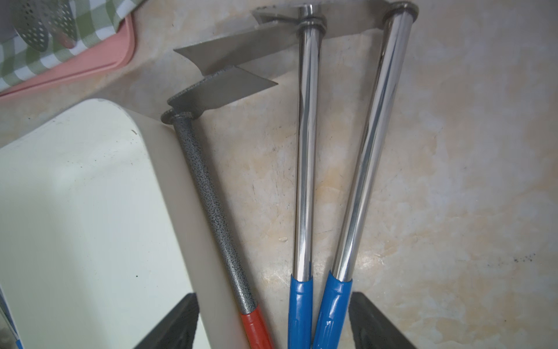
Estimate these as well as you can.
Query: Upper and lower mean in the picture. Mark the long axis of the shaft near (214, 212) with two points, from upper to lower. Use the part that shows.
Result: (178, 113) and (251, 312)
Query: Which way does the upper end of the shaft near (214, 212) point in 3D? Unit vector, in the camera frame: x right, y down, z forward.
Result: (-0.33, -0.94, -0.06)
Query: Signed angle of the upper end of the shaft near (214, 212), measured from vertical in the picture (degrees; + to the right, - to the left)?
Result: -20
